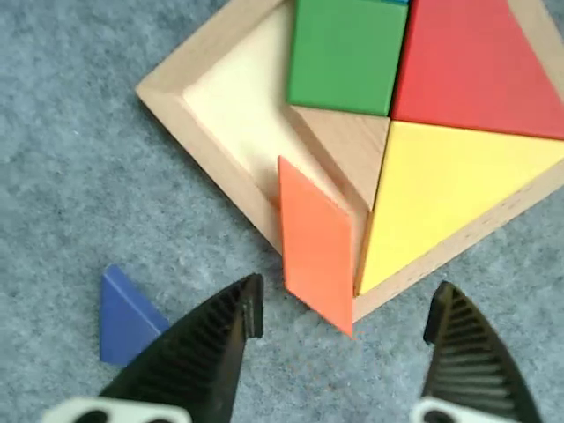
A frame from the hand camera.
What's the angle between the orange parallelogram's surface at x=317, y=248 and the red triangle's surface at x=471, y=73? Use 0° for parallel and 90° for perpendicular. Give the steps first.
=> Normal (right, down, forward): (0.04, 0.30, -0.95)
Other normal: (-0.02, 0.31, -0.95)
Result: 3 degrees.
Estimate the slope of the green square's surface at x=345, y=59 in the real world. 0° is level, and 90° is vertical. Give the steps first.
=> Normal (right, down, forward): (-0.02, 0.30, -0.95)
Up: (0.00, 0.31, -0.95)
Result: 1 degree.
